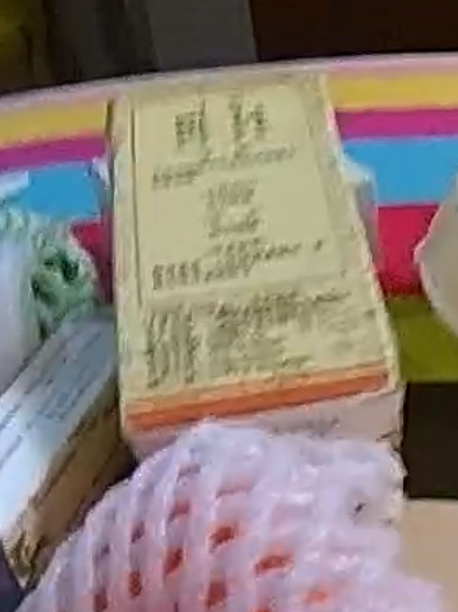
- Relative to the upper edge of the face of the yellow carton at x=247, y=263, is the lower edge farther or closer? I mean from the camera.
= Closer
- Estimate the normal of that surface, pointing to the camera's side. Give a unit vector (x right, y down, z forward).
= (-0.13, -0.63, -0.77)
